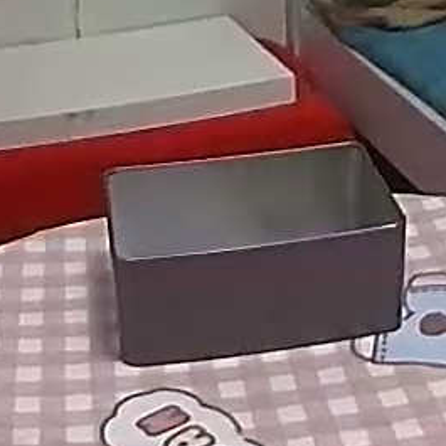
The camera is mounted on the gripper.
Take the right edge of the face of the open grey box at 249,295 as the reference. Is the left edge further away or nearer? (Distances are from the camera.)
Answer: Nearer
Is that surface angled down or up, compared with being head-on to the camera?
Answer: Down
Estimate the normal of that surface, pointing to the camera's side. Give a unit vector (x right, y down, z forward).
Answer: [0.16, 0.51, -0.85]
